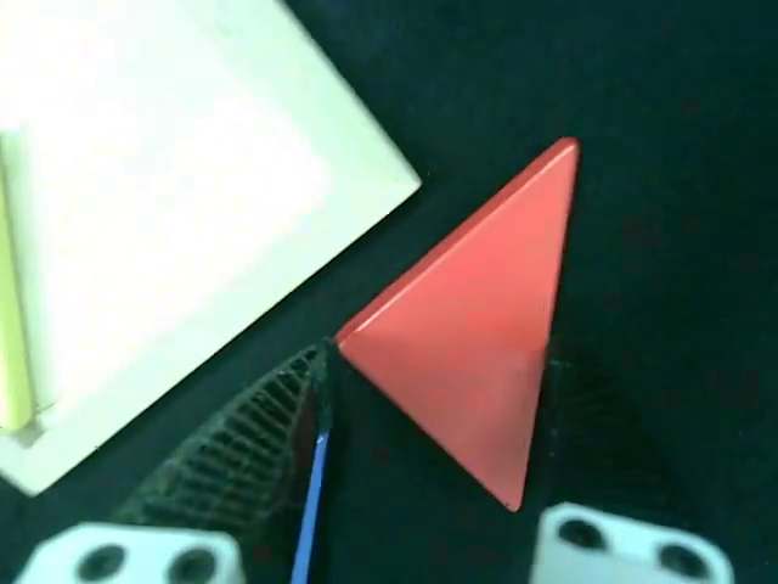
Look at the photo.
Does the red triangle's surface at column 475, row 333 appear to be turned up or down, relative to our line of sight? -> Down.
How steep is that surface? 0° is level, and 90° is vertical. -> 2 degrees.
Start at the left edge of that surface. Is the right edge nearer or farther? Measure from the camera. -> Farther.
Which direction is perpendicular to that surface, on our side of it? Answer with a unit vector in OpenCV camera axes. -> [0.10, 0.32, -0.94]
